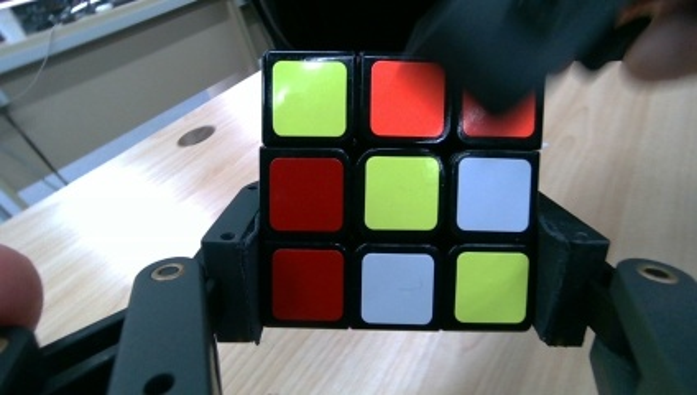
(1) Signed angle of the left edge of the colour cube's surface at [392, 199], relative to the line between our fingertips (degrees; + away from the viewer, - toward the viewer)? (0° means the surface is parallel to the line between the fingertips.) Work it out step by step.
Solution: Normal (right, down, forward): x=-0.03, y=0.07, z=-1.00
Line between the fingertips: x=1.00, y=0.00, z=0.00
Result: 2
